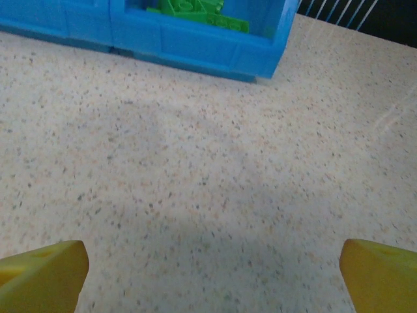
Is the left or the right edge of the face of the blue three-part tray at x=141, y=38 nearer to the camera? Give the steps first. Normal (right, down, forward): [-0.14, 0.84, -0.52]
Result: Right
